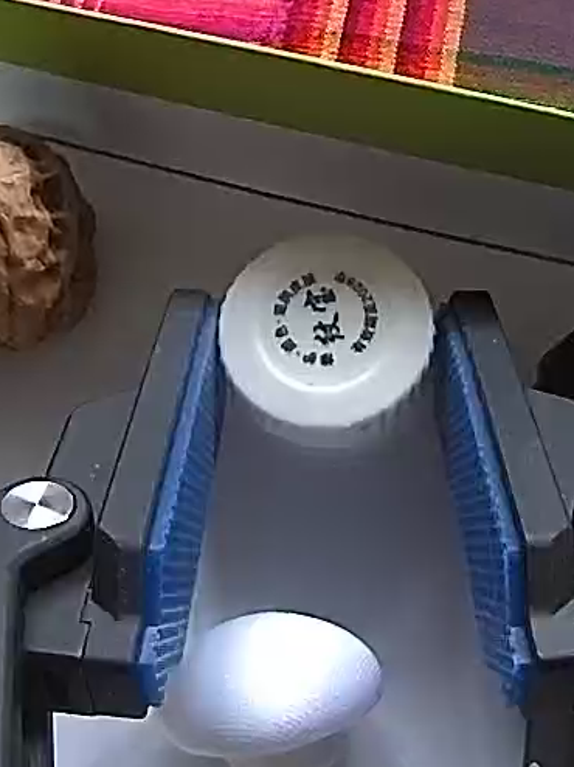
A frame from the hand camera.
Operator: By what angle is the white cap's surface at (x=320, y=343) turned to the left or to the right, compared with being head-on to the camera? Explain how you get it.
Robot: Normal (right, down, forward): (-0.11, -0.30, -0.95)
Result: 5° to the left.
